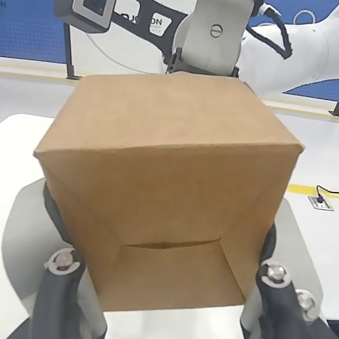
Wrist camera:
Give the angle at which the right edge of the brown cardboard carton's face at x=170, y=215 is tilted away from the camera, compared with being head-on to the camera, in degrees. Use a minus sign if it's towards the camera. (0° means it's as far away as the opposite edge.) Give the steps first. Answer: Normal (right, down, forward): x=0.05, y=0.47, z=-0.88
Result: 4
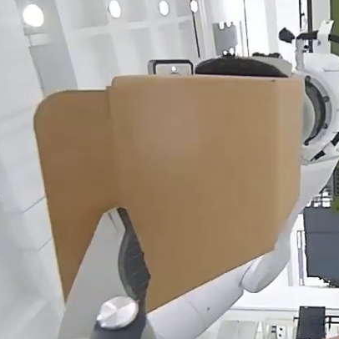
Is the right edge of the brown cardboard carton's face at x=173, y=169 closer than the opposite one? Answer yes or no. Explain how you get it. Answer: Normal (right, down, forward): x=0.37, y=0.19, z=-0.91
Result: No.
